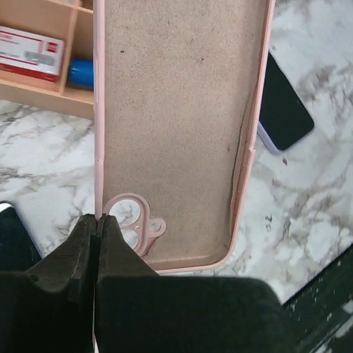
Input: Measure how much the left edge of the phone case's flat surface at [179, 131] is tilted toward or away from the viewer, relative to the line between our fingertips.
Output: toward the viewer by 7°
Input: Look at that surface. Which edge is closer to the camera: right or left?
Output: the left edge
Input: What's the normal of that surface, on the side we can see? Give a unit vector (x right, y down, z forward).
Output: (0.32, 0.26, -0.91)
